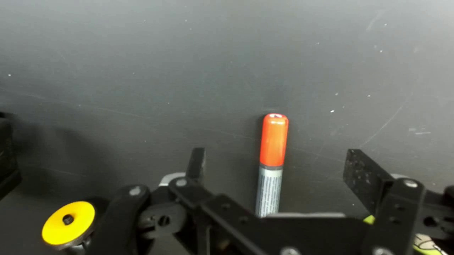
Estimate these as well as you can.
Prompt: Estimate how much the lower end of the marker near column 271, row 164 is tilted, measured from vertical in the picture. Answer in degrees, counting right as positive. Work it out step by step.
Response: Ends: lower column 267, row 218; upper column 276, row 113
Result: -5

